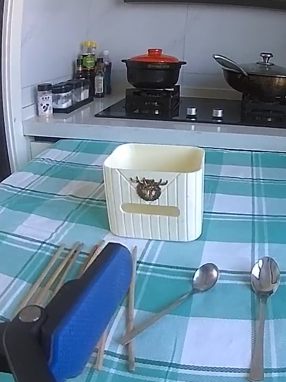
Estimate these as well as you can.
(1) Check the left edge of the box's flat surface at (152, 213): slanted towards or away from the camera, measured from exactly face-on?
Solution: away from the camera
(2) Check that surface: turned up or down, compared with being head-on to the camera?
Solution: down
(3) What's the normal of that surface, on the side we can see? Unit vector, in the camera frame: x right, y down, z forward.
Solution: x=-0.23, y=0.44, z=-0.87
